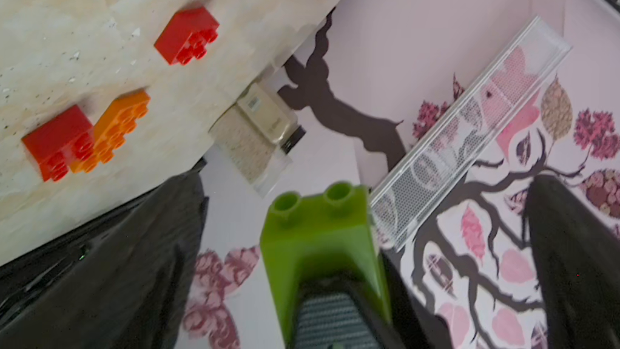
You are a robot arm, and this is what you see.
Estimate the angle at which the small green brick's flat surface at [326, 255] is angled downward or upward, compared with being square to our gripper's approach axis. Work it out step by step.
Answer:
Normal (right, down, forward): (-0.02, 0.59, -0.81)
Fingers: (0.08, -0.79, 0.61)
Result: 16° up
